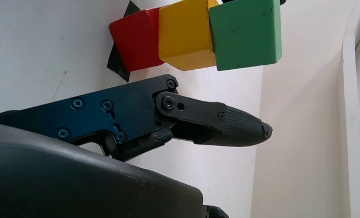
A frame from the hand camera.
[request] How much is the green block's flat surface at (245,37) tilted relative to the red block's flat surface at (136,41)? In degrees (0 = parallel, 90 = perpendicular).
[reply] 4°
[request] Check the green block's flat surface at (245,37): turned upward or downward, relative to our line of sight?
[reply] downward
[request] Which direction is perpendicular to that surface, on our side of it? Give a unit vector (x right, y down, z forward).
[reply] (-0.38, 0.44, -0.81)
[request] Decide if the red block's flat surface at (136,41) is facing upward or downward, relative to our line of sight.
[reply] downward
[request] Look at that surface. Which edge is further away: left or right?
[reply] the left edge
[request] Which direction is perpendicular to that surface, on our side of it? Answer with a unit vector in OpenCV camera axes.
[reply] (-0.45, 0.45, -0.78)
